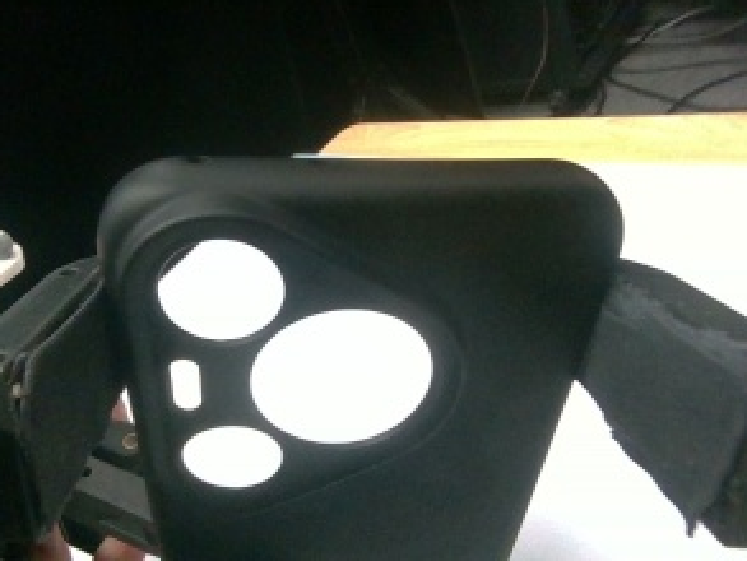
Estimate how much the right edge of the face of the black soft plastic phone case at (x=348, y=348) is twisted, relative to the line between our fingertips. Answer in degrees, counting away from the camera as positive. 3
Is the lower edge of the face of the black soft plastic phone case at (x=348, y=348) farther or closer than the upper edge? farther
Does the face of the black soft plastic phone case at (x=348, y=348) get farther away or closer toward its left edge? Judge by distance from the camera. closer
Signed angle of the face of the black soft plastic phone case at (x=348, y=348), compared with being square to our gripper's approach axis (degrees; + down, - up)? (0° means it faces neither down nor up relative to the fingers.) 5
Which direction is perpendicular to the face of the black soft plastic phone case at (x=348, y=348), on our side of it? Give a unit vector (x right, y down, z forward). (0.18, 0.43, -0.88)
